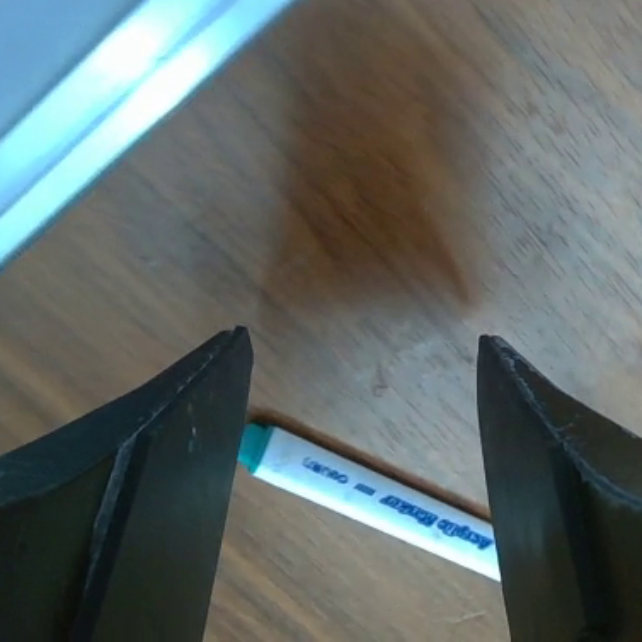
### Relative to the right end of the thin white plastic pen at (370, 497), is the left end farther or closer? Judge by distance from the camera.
closer

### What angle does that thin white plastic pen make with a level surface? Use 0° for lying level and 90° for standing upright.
1 deg

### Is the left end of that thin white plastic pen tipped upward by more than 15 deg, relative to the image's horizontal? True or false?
true

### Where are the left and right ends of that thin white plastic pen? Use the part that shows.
(240, 440) and (505, 556)

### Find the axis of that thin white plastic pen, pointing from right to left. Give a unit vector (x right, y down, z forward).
[-0.89, -0.44, -0.11]

